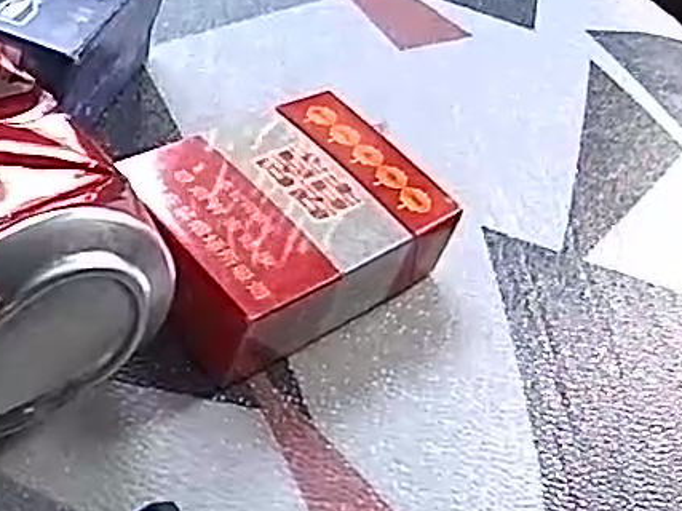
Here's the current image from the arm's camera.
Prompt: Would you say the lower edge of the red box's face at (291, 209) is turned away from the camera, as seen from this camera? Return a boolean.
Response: false

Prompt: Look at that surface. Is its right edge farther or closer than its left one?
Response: farther

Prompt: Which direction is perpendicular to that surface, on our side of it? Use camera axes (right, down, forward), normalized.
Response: [0.36, -0.70, -0.62]

